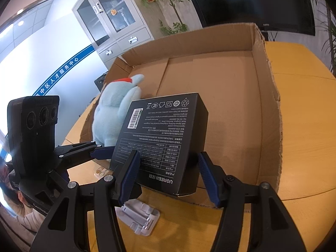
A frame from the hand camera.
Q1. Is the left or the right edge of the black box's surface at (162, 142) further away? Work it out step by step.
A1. Normal (right, down, forward): (-0.49, -0.32, -0.81)
Result: The left edge

